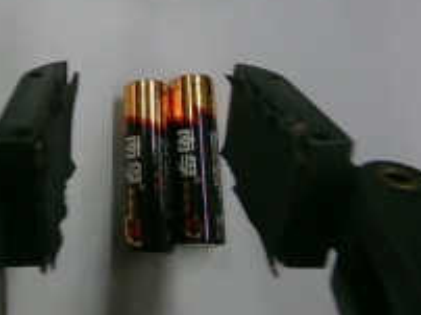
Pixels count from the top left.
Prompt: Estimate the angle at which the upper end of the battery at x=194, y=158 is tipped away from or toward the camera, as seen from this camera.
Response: 10° away

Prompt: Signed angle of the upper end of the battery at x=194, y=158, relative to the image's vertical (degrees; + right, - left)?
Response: -5

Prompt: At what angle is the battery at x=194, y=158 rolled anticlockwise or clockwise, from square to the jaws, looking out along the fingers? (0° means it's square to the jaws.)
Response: 1° anticlockwise

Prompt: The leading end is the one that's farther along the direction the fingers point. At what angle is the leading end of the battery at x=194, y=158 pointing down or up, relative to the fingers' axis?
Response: 53° up

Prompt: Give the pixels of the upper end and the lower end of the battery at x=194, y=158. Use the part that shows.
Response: x=188, y=75 and x=201, y=245

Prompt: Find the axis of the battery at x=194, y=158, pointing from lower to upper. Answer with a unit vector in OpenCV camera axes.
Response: [-0.07, -0.98, 0.17]

